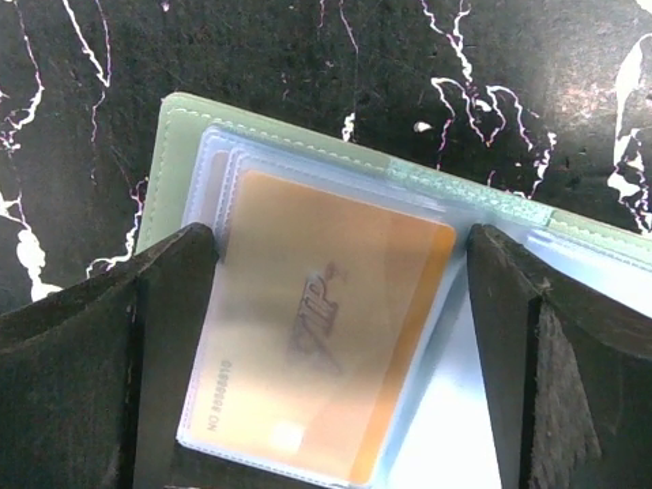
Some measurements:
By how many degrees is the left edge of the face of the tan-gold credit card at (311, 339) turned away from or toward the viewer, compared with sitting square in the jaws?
5 degrees away
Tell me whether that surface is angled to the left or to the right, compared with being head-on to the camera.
left
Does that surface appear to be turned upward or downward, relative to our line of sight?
down
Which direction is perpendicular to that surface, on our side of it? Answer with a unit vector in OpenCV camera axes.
[-0.13, 0.46, -0.88]
